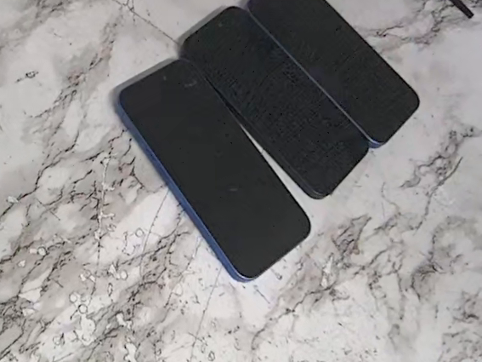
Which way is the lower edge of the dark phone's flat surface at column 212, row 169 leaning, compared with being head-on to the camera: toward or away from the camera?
Toward the camera.
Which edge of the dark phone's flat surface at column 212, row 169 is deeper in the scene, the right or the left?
The right edge.
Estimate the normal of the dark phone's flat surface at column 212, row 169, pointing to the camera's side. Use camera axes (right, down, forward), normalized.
(0.44, -0.41, -0.80)
